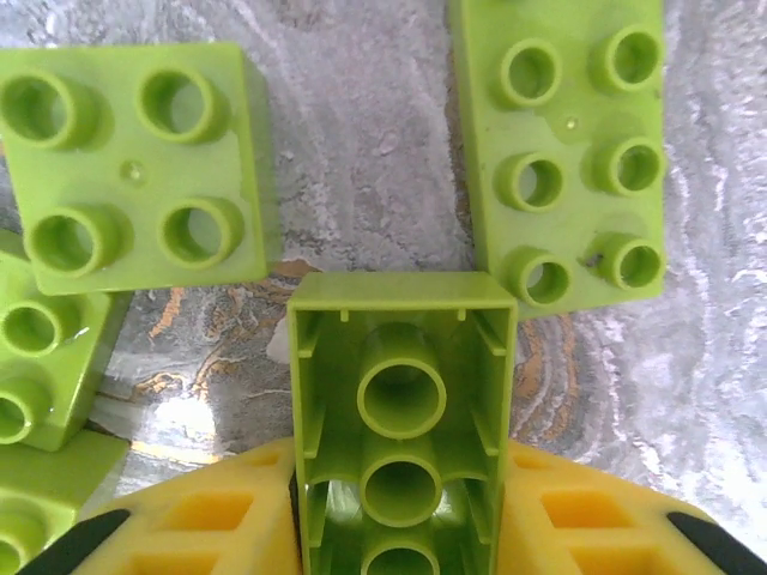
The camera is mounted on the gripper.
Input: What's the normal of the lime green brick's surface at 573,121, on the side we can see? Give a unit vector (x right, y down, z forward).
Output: (0.04, 0.23, -0.97)
